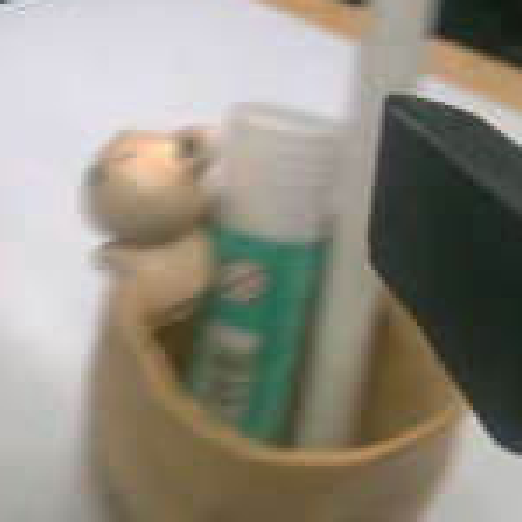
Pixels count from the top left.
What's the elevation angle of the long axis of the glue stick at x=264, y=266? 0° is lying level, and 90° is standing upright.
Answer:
72 degrees.
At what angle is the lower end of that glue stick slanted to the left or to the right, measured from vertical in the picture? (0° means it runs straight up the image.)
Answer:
Left by 9 degrees.
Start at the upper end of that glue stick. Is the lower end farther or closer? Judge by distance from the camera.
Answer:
Farther.
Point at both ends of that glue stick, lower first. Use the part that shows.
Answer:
x=238, y=435 and x=288, y=108
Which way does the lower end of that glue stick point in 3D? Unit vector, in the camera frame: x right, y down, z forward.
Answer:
(-0.16, 0.93, 0.34)
